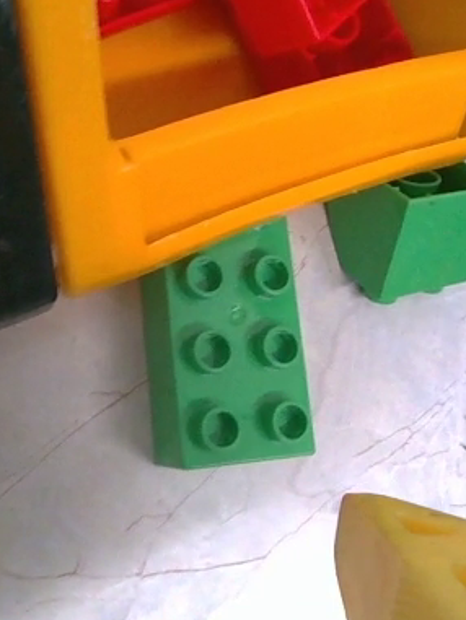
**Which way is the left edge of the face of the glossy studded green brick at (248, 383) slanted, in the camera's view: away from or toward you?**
toward

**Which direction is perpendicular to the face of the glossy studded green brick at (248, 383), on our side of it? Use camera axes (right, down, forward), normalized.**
[0.41, -0.17, -0.90]

